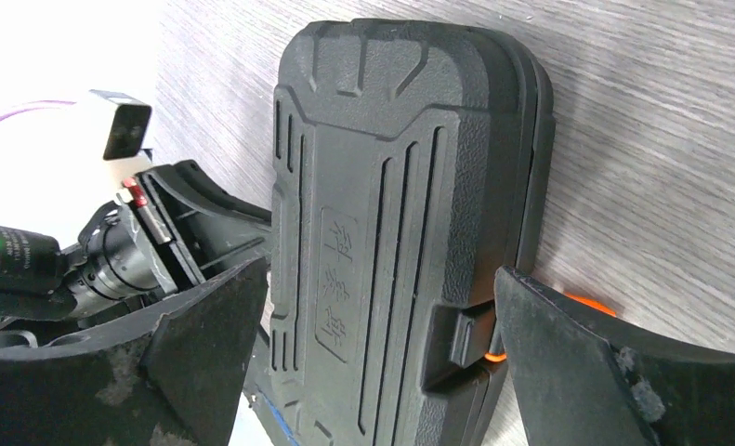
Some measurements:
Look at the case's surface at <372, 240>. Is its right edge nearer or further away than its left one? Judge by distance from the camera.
nearer
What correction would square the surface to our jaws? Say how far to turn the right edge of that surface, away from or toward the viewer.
turn it away from the viewer by 43 degrees
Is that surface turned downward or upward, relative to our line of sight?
downward
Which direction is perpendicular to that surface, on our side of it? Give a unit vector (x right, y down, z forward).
(-0.71, 0.16, -0.68)
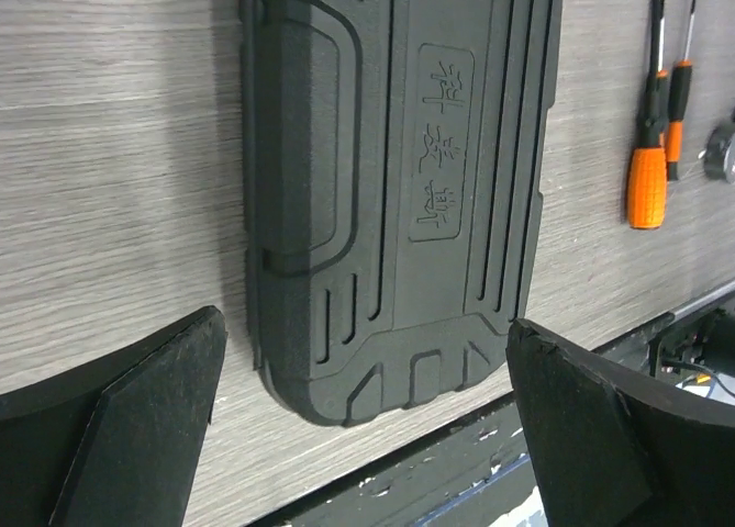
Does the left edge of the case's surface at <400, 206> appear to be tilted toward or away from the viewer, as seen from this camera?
toward the viewer
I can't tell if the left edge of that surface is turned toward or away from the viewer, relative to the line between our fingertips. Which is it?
toward the viewer
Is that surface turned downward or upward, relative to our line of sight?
downward
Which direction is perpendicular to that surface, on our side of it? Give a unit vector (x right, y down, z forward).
(0.50, 0.22, -0.84)
